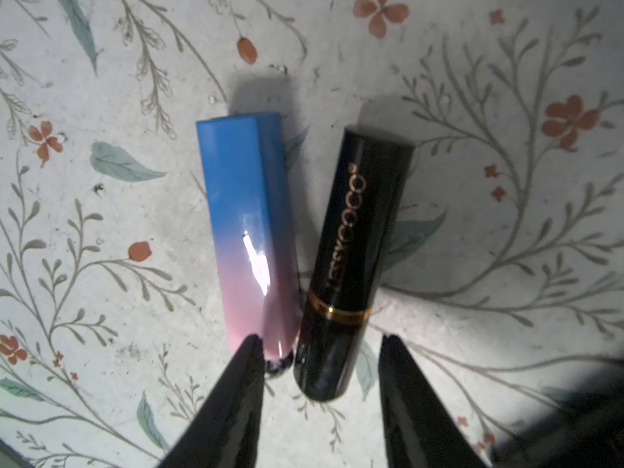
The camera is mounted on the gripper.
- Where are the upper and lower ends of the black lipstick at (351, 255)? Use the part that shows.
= (382, 131) and (313, 400)
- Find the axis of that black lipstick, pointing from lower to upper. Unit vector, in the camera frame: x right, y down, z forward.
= x=0.20, y=-0.87, z=-0.45
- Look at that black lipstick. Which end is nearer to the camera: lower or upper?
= the upper end
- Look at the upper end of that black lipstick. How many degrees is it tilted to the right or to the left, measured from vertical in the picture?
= to the right by 14 deg
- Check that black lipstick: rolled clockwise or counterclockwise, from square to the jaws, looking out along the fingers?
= clockwise
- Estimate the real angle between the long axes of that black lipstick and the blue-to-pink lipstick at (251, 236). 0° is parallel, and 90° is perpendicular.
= 20 deg
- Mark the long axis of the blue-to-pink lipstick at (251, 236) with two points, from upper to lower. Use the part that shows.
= (231, 115) and (273, 369)
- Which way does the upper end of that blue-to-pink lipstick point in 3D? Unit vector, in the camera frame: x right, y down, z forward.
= x=-0.13, y=-0.92, z=-0.37
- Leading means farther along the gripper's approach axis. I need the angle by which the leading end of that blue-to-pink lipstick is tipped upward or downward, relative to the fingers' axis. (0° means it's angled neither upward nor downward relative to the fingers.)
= upward by 75 deg
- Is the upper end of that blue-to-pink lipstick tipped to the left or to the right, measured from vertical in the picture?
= to the left
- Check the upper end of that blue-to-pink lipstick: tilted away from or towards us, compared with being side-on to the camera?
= towards us
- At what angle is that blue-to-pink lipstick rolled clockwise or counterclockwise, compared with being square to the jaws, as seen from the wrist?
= counterclockwise by 8 deg
